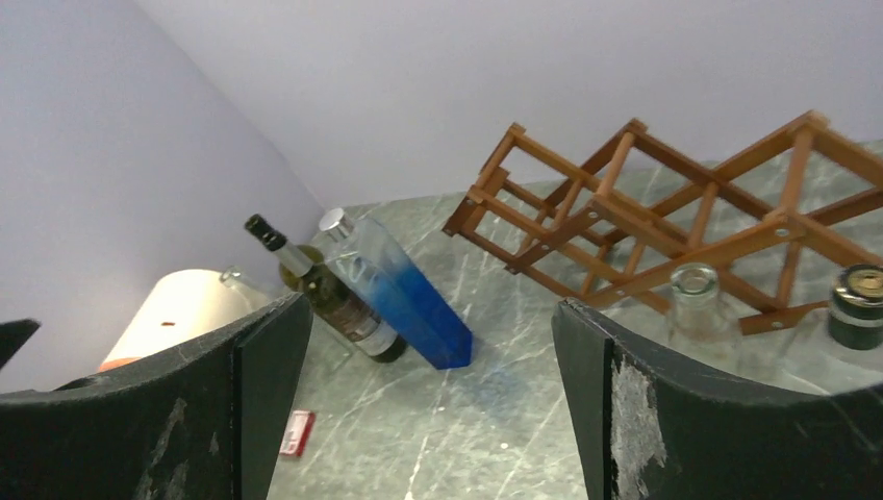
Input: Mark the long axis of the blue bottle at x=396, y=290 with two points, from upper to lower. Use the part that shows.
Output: x=324, y=215 and x=468, y=364
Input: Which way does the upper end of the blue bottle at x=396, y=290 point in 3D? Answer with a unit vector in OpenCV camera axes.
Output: (-0.50, -0.63, -0.60)
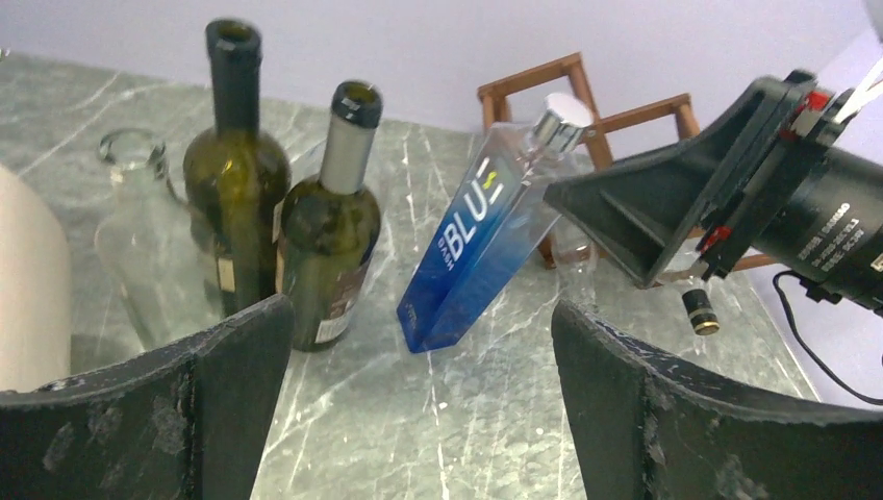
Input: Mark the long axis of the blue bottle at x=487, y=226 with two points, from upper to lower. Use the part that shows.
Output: x=564, y=92 and x=415, y=353
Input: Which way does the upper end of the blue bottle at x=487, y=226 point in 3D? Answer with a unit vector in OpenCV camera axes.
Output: (0.30, -0.63, -0.72)
